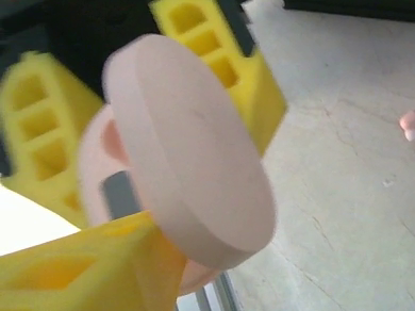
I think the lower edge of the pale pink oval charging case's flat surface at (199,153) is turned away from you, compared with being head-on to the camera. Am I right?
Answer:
nope
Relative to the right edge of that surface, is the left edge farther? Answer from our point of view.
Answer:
nope
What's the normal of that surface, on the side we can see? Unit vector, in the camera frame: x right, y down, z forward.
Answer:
(0.76, -0.35, -0.55)
